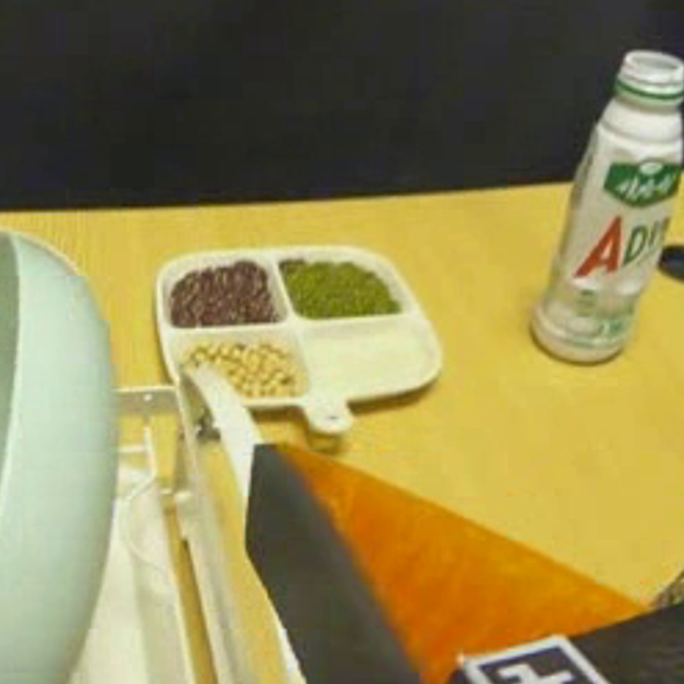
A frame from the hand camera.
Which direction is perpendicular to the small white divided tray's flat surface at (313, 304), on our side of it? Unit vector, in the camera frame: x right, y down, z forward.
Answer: (0.12, -0.75, -0.65)
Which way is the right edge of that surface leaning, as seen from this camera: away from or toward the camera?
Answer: Away from the camera
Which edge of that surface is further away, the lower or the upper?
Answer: The upper edge
